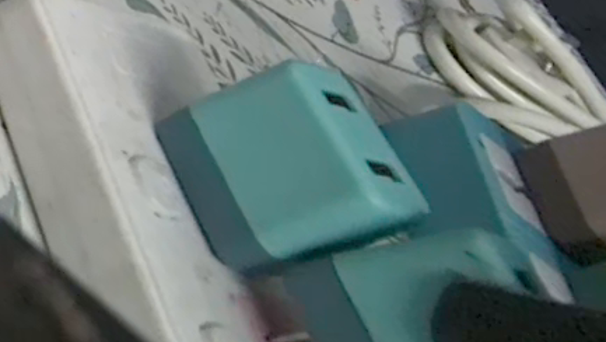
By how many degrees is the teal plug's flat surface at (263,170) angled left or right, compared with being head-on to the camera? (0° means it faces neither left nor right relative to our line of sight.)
left by 30°
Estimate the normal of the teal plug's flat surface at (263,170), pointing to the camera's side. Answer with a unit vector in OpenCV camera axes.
[-0.49, -0.02, -0.87]
